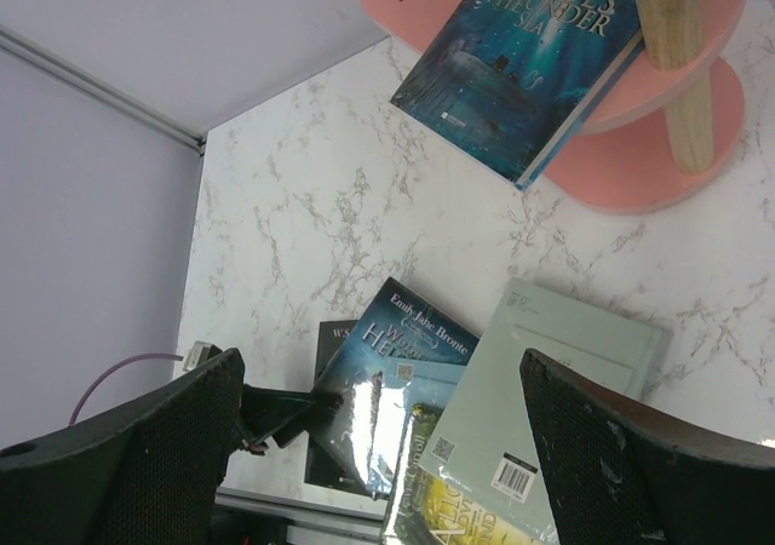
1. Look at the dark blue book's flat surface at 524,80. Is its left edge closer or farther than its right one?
Farther.
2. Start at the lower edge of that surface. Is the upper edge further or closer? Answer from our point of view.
Further.
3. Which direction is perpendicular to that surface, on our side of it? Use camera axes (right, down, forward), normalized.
x=-0.56, y=-0.25, z=-0.79
